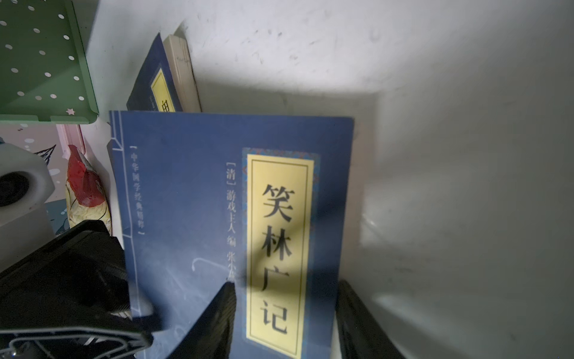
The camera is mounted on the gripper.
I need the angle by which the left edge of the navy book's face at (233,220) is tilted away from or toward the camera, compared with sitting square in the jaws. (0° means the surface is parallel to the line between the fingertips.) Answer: Away from the camera by 21°
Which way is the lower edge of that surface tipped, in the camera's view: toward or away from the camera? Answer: Away from the camera
